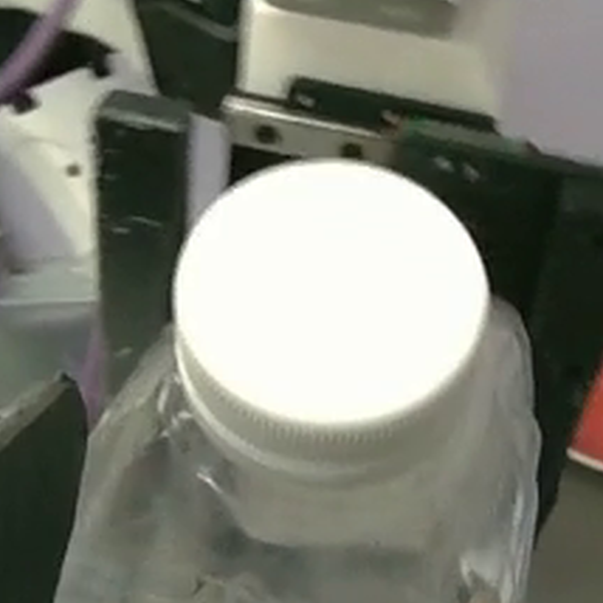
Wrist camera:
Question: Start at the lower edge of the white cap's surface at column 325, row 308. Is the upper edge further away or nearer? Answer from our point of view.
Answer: Further away.

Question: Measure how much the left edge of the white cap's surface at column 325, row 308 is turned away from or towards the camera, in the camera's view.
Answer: Away by 2 degrees.

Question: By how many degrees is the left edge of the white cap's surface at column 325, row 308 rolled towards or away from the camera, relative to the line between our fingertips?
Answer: 0 degrees.

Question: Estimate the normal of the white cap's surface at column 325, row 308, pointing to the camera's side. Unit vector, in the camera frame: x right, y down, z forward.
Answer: (-0.04, -0.65, -0.76)

